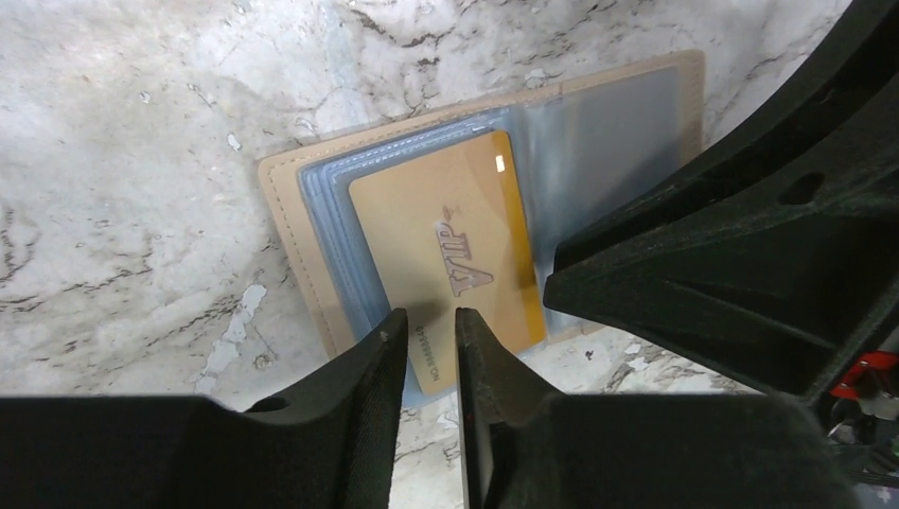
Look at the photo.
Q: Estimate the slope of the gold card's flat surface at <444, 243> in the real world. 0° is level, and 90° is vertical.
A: 4 degrees.
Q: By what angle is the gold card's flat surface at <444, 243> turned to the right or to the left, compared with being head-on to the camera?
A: To the right by 19 degrees.
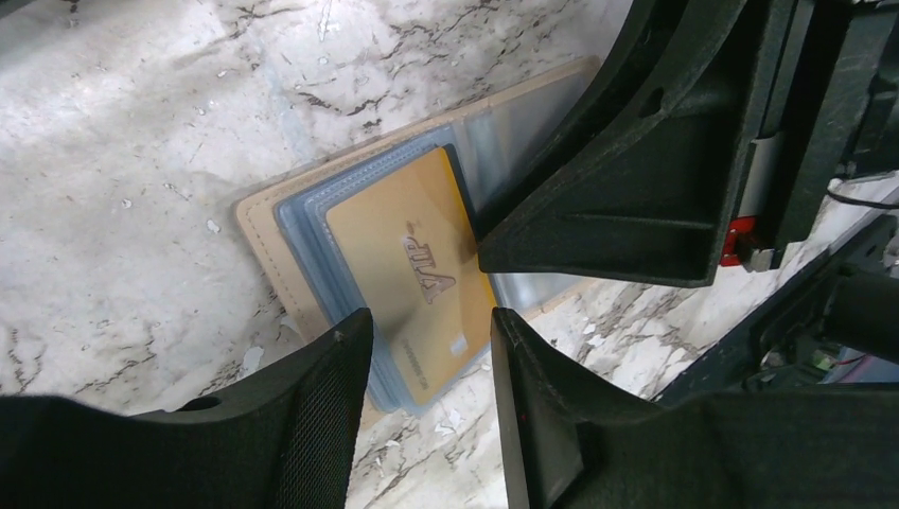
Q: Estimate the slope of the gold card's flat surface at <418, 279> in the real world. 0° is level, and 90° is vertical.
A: 7 degrees.
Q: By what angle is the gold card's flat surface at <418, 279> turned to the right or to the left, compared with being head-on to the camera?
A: To the right by 32 degrees.
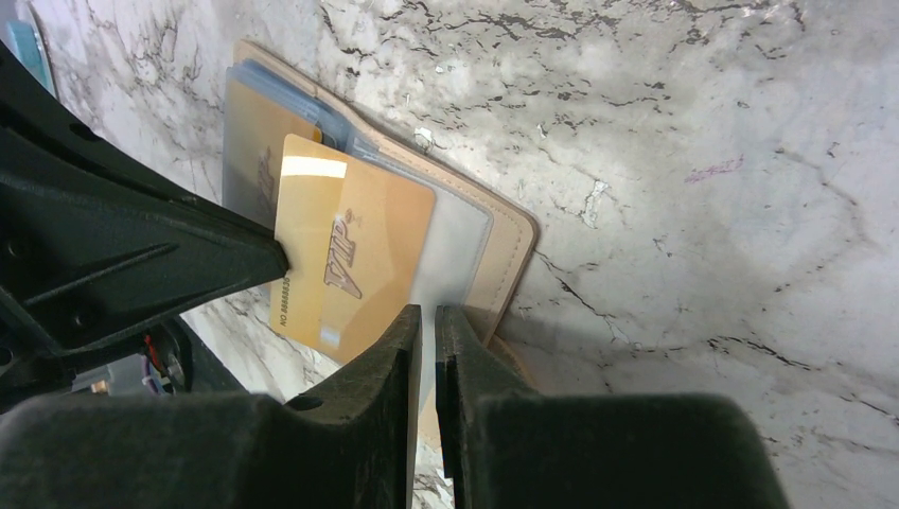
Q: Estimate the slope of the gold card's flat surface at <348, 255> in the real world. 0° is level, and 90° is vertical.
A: 19 degrees.
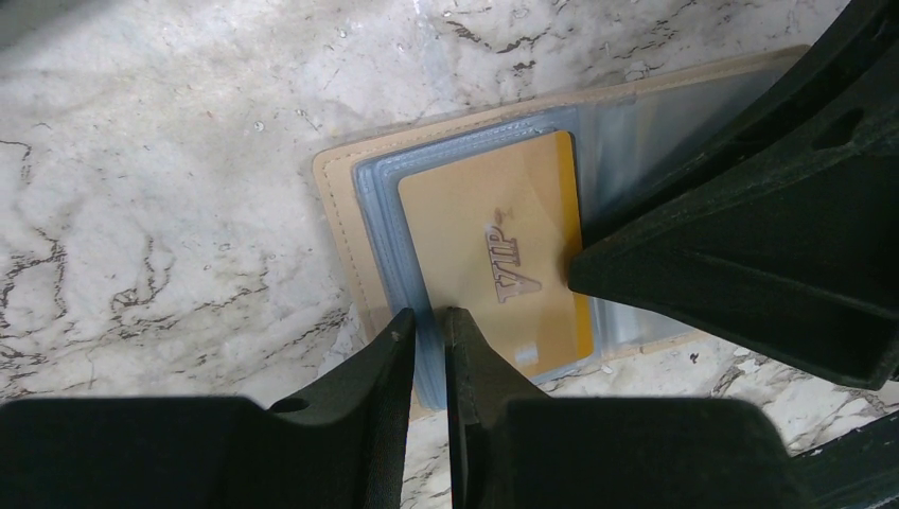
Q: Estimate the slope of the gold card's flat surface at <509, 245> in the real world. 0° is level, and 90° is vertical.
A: 2 degrees.
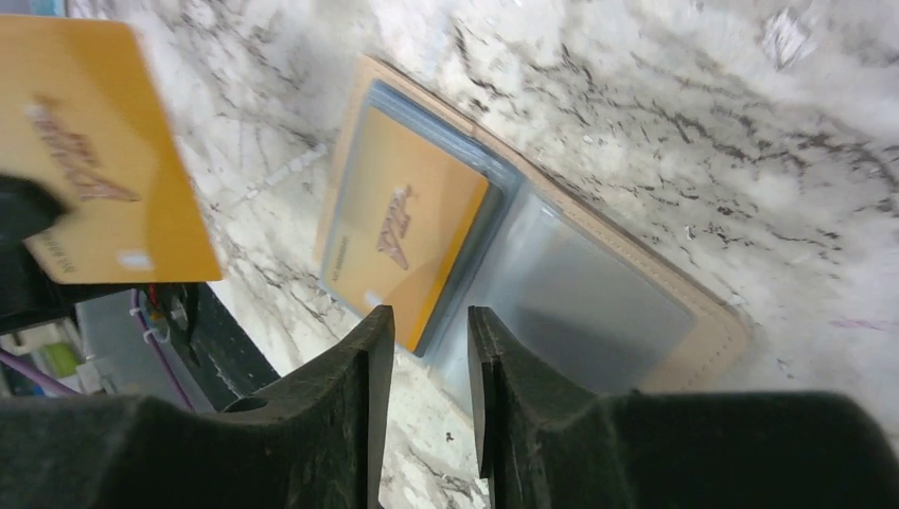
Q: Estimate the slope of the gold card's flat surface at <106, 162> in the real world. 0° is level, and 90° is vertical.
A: 52 degrees.
